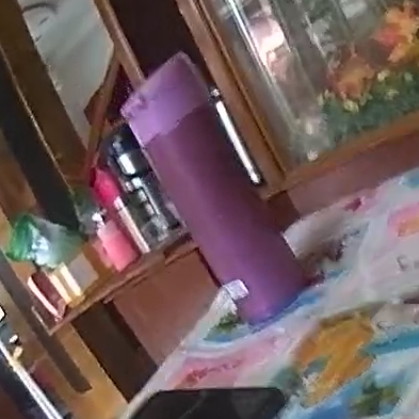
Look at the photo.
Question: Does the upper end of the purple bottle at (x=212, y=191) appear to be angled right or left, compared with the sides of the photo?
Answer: left

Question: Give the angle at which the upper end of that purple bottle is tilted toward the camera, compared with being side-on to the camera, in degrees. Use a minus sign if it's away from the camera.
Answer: 2

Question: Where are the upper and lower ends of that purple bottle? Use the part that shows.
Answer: (x=149, y=72) and (x=282, y=309)

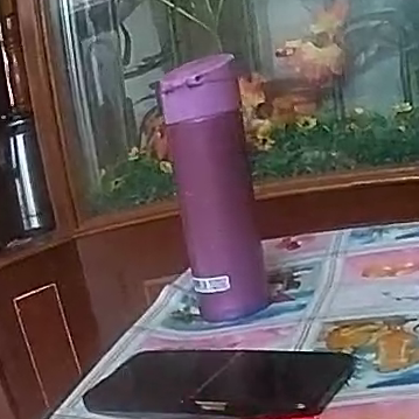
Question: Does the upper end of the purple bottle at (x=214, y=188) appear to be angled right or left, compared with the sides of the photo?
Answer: left

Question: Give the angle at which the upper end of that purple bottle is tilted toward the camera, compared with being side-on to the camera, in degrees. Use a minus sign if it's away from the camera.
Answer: 6

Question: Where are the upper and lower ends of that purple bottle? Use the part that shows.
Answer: (x=197, y=59) and (x=236, y=319)

